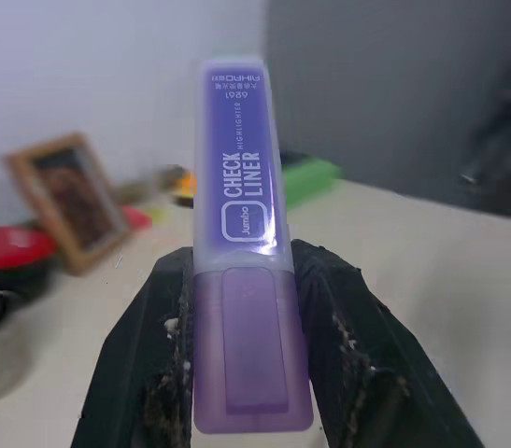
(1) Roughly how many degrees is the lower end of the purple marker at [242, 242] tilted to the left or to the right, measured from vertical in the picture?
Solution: 2 degrees right.
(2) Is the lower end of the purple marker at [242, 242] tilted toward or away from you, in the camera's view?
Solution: Toward.
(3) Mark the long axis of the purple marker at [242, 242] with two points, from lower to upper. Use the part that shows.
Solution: [249, 432] and [235, 60]
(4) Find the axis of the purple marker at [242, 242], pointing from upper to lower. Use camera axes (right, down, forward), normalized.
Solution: x=0.05, y=0.85, z=-0.52
